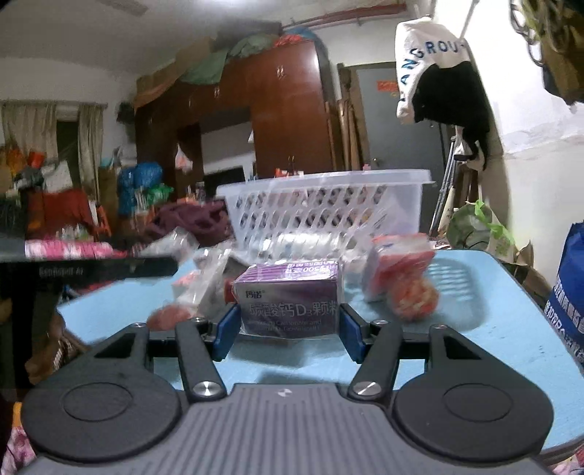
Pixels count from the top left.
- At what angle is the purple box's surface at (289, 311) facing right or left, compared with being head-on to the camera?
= Left by 9 deg
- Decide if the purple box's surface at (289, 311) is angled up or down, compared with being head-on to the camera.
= Down
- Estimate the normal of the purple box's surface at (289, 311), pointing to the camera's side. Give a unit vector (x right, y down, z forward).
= x=-0.14, y=0.18, z=-0.97
